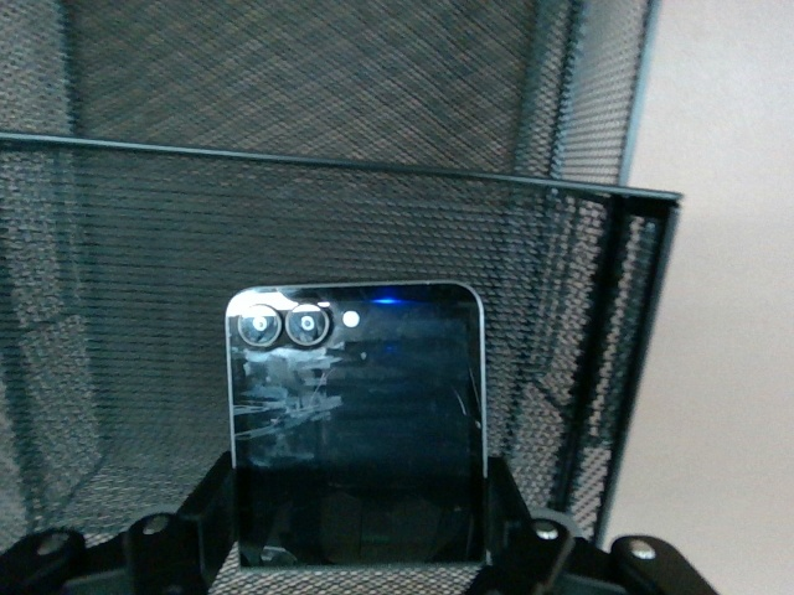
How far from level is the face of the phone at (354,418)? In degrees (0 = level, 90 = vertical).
13 degrees

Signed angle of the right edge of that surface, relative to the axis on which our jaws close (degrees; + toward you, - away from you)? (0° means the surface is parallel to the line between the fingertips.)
-1

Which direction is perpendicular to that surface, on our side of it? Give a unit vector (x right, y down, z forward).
[0.03, 0.04, -1.00]

